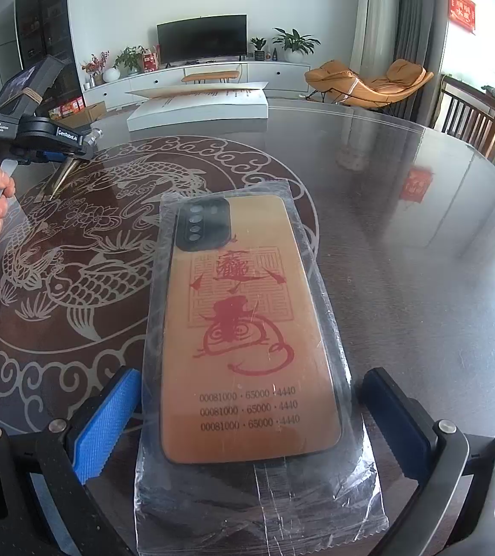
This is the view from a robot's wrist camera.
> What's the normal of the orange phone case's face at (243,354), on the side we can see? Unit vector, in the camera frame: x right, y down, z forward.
x=-0.02, y=-0.62, z=-0.79
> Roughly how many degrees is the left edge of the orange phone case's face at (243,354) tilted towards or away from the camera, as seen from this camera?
away from the camera by 2°
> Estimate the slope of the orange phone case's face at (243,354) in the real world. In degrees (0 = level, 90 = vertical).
1°
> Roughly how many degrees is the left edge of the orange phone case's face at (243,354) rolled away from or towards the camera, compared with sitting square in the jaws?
away from the camera by 1°
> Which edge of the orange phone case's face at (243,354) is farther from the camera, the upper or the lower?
the upper edge
